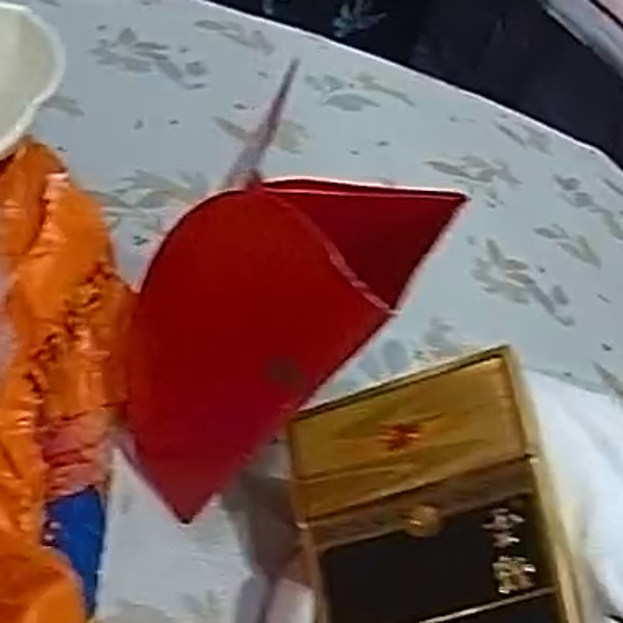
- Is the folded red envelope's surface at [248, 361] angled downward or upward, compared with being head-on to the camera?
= Downward
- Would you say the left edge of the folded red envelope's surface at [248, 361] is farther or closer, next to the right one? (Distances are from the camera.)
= Farther
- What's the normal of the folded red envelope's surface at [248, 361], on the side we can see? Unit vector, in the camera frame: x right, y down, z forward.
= (-0.55, 0.38, -0.74)
